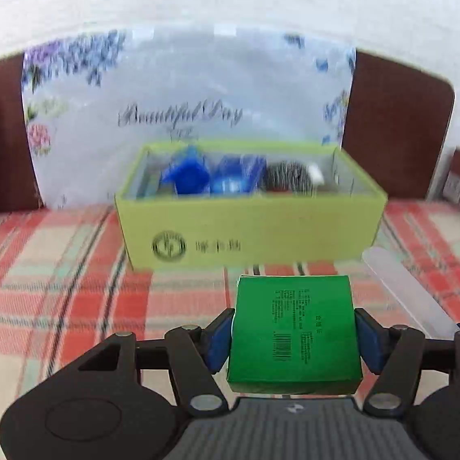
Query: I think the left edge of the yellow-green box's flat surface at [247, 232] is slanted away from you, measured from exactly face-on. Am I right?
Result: nope
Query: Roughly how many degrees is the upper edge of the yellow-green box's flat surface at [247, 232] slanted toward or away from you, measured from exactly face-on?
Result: toward by 38°
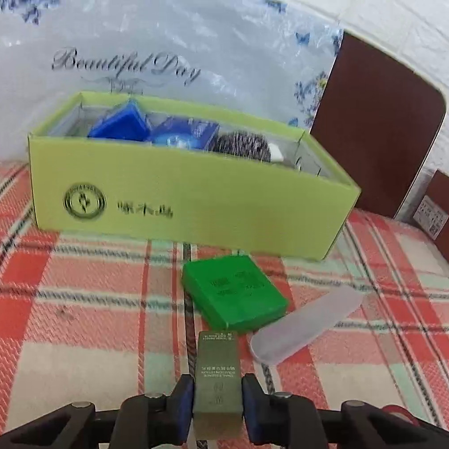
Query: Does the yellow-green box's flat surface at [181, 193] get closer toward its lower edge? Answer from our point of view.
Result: nope
